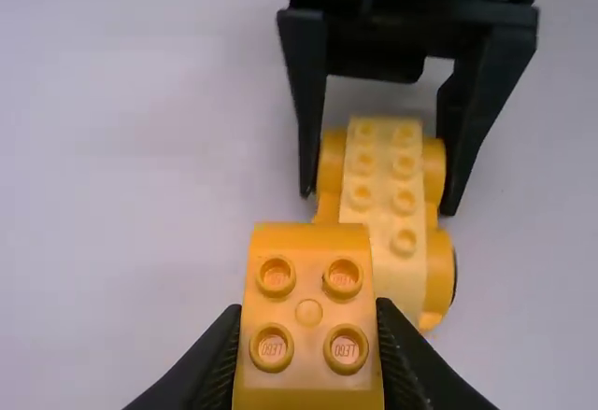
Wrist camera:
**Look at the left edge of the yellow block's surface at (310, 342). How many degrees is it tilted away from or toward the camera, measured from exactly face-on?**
0 degrees

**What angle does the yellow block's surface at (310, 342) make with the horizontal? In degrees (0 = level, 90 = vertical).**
3 degrees

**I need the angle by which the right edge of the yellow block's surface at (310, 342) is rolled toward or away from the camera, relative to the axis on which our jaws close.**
0 degrees

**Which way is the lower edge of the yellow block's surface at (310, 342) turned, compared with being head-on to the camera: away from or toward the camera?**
Toward

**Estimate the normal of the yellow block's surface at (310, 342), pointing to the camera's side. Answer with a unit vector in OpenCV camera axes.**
x=-0.03, y=-0.52, z=-0.85

